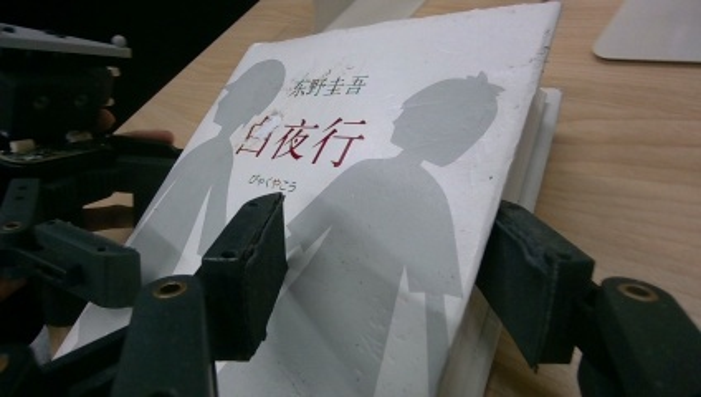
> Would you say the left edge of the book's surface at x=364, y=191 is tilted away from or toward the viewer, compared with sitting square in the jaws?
away from the viewer
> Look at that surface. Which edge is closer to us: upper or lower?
the lower edge
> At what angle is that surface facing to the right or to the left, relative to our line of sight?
29° to the left
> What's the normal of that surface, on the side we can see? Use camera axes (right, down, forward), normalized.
x=-0.46, y=-0.46, z=-0.76
